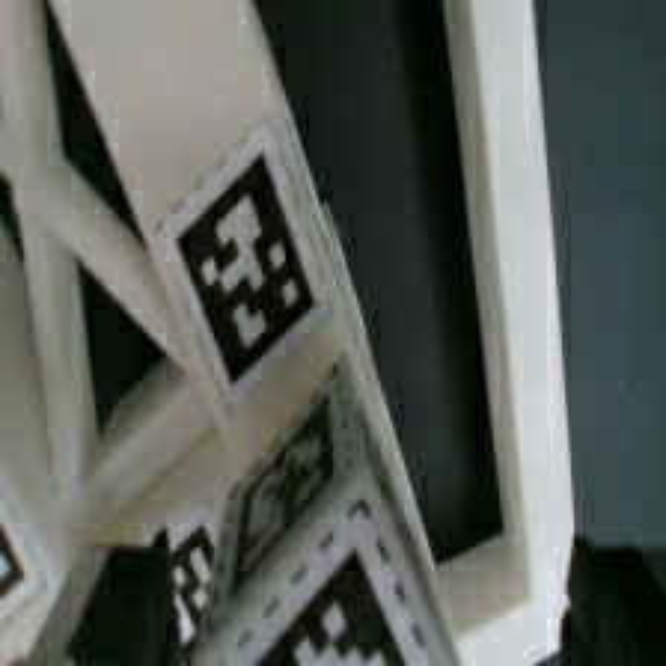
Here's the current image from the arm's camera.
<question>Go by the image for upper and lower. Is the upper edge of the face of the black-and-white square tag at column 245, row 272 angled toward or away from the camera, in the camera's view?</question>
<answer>Toward the camera.</answer>
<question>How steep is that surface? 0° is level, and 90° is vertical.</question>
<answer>2°.</answer>
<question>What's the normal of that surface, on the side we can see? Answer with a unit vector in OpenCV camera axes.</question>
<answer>x=0.05, y=0.29, z=-0.96</answer>
